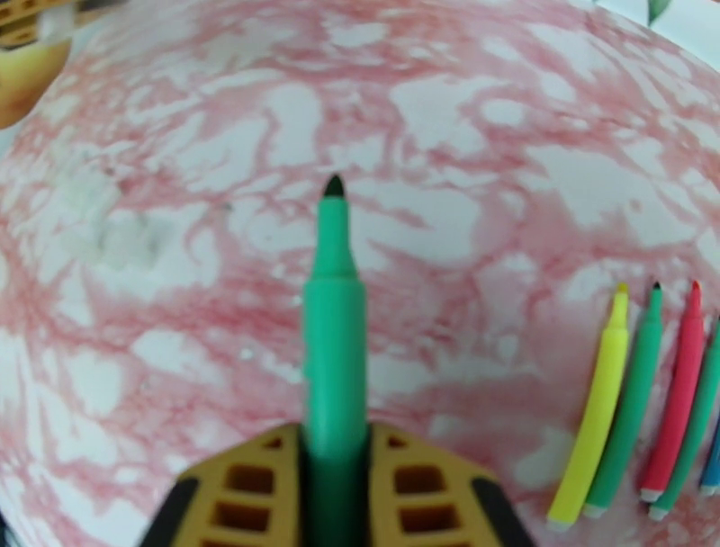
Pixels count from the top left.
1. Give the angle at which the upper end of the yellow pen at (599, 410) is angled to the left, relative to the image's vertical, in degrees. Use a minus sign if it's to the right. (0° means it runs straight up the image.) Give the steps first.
Ends: upper (621, 283); lower (555, 529)
Result: -15
